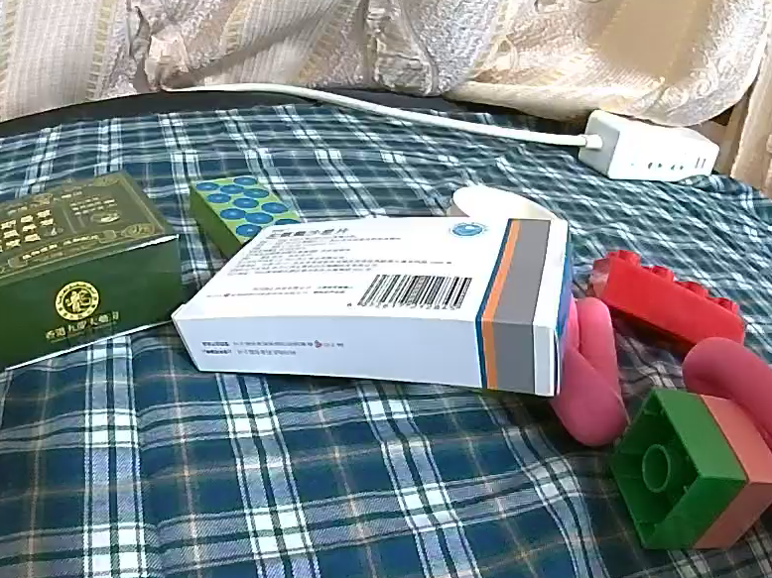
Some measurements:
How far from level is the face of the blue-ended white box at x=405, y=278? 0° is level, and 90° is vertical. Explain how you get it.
Normal (right, down, forward): x=-0.14, y=-0.86, z=-0.49
Up: x=0.17, y=-0.84, z=-0.51
Result: 18 degrees
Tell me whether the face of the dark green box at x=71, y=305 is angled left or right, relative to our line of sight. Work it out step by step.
Normal (right, down, forward): x=0.55, y=0.47, z=-0.70
Result: right
